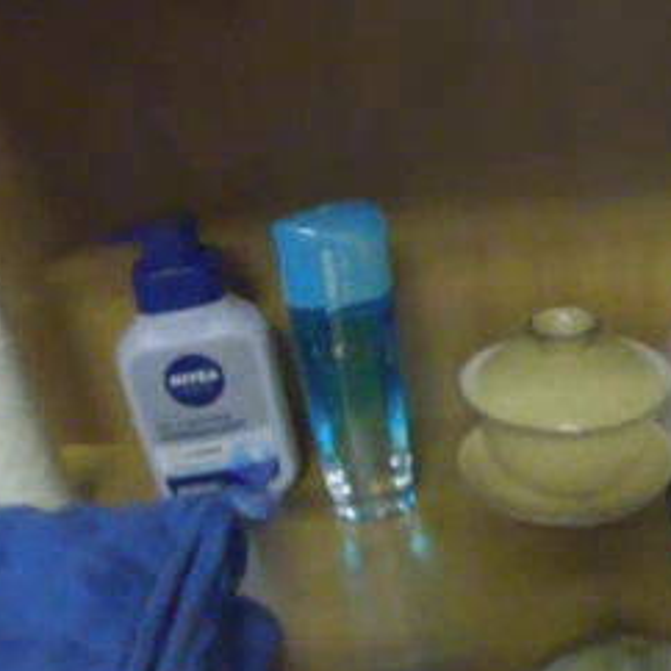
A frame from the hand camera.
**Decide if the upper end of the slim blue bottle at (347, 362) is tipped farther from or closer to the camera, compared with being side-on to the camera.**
Closer to the camera

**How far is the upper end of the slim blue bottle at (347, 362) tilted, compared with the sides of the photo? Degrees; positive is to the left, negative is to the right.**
9

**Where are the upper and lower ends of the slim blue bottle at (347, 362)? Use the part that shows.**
(326, 203) and (377, 520)

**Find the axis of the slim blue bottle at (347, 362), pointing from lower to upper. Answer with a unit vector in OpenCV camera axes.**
(-0.13, -0.87, -0.47)

